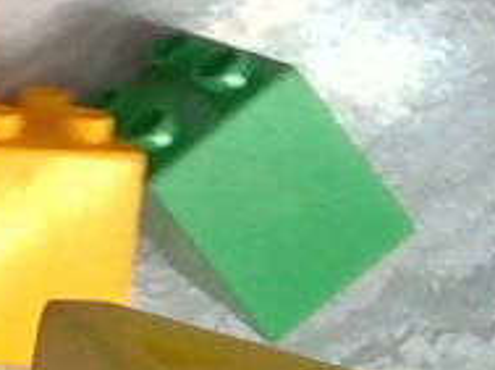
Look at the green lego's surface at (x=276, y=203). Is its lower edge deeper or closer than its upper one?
deeper

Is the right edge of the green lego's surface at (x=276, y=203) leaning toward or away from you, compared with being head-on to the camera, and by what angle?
away from me by 33 degrees

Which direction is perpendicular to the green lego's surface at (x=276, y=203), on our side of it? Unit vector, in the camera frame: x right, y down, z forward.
x=0.51, y=0.30, z=-0.81

